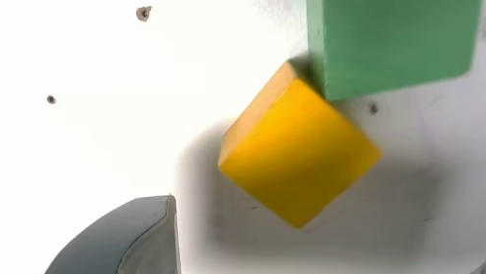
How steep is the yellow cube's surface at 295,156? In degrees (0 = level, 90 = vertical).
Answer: 1°.
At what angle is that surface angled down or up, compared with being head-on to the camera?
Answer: Down by 20°.
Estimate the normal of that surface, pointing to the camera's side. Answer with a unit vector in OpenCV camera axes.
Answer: x=-0.03, y=0.29, z=-0.96
